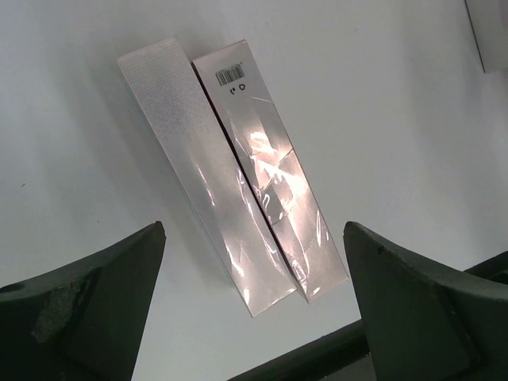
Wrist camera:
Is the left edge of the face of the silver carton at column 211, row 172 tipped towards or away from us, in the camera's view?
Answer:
Towards.
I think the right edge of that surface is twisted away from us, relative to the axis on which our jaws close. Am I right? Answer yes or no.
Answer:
Yes.
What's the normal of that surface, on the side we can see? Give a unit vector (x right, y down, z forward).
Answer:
[0.29, 0.08, -0.95]
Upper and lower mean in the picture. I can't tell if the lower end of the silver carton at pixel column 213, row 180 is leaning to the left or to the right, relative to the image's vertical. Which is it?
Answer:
Right.
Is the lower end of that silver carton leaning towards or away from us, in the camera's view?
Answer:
Away.
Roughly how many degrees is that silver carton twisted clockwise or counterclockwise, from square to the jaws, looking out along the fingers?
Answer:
CCW by 29 degrees.
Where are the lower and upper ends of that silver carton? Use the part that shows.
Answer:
column 276, row 304 and column 145, row 46
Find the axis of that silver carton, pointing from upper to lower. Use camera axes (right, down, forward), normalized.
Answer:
[0.42, 0.88, 0.21]
